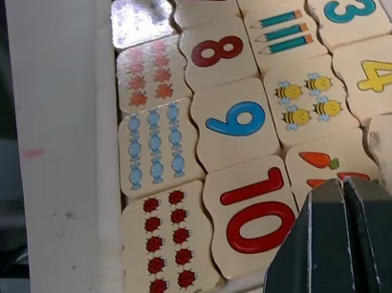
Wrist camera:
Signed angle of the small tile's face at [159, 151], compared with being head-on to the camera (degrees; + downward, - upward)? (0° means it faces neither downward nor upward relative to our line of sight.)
-33
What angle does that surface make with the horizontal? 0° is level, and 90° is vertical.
4 deg
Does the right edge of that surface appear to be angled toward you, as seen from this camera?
Yes
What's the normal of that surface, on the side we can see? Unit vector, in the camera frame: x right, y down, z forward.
x=-0.37, y=-0.50, z=-0.79
